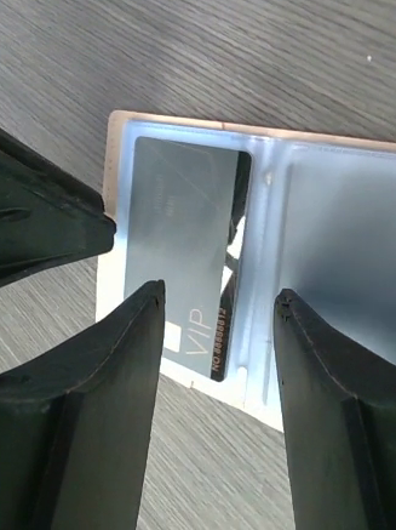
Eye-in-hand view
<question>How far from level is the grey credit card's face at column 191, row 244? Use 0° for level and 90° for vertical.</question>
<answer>1 degree.</answer>
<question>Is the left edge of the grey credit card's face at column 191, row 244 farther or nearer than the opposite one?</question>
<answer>Farther.</answer>
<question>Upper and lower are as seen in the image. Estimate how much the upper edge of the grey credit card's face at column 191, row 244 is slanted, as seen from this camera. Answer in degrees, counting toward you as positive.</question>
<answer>8</answer>
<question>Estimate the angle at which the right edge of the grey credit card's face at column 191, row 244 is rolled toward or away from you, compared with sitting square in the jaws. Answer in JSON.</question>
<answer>{"direction": "toward", "degrees": 36}</answer>
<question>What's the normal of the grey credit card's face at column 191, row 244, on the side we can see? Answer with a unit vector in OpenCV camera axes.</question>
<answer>x=-0.63, y=0.14, z=-0.76</answer>
